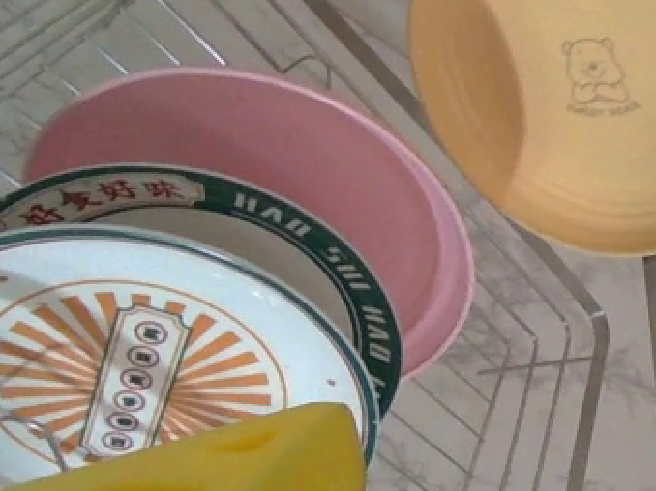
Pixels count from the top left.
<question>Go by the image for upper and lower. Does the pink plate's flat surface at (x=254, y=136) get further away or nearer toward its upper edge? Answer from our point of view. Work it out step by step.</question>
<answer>Normal (right, down, forward): [-0.21, 0.56, -0.80]
Result: nearer</answer>
